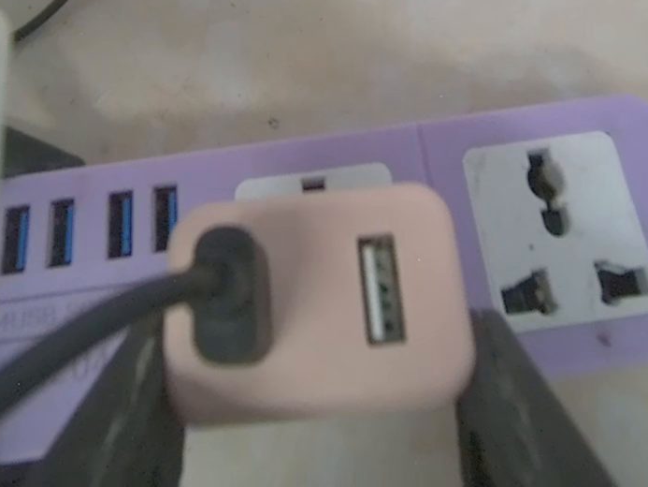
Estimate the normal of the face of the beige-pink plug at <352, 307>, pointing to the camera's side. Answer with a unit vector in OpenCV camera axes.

(0.01, -0.06, -1.00)

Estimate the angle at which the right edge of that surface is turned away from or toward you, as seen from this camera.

3 deg away.

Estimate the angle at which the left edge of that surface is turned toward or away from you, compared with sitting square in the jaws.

0 deg.

